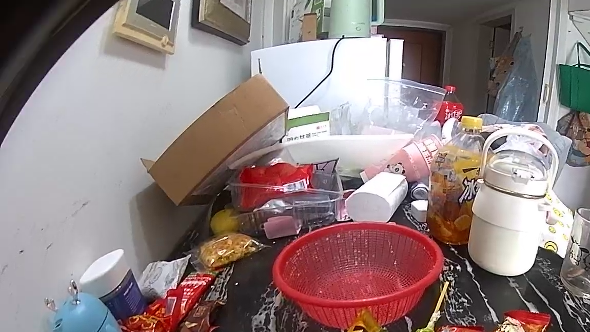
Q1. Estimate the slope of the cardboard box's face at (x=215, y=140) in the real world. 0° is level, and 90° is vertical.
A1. 76 deg

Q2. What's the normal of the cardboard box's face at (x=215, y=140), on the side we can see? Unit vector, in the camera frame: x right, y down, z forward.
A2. (0.09, -0.06, -0.99)

